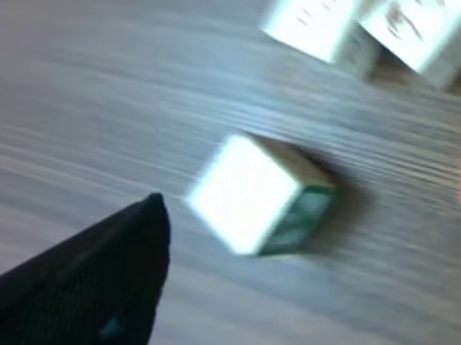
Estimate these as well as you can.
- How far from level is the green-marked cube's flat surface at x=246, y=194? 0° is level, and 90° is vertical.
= 2°
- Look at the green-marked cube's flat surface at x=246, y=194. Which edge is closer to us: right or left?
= Right
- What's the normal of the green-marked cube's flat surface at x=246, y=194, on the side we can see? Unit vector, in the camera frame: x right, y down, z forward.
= (-0.57, -0.06, -0.82)
